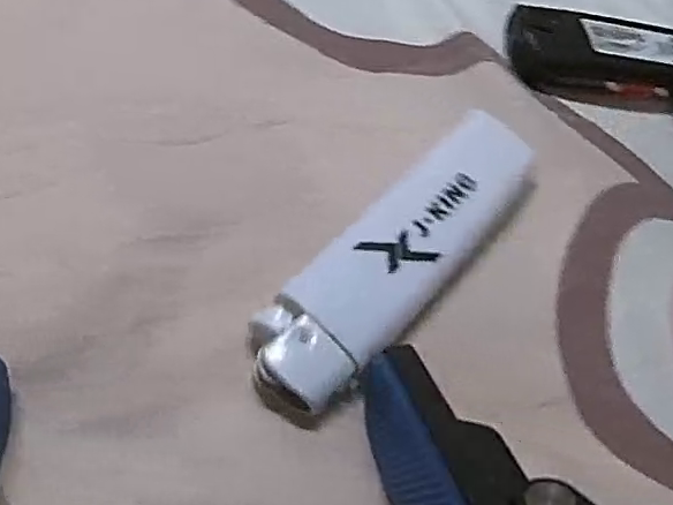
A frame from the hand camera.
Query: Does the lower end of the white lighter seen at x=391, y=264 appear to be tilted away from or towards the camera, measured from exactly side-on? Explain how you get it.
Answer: Ends: lower x=261, y=389; upper x=514, y=133
Axis, upper to lower (right, down, forward): x=-0.64, y=0.59, z=-0.49
Result: towards the camera
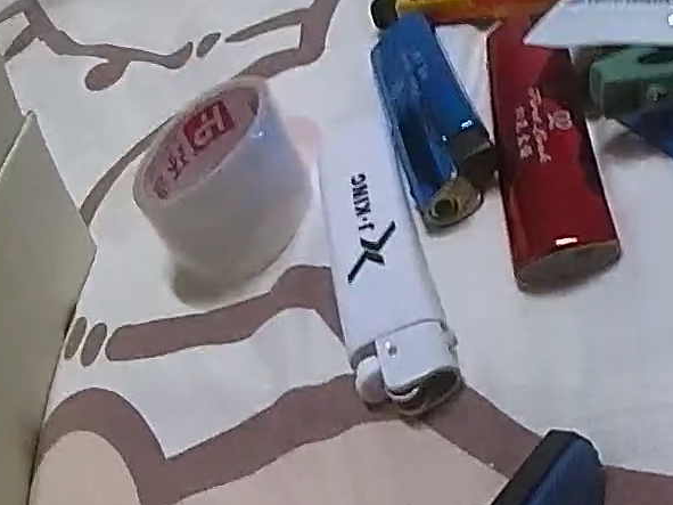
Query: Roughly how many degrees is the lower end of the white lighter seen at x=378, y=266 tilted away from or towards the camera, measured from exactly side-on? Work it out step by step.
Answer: Ends: lower x=418, y=413; upper x=353, y=115
Axis, upper to lower (right, down, forward): x=0.11, y=0.67, z=-0.74
Result: 48° towards the camera
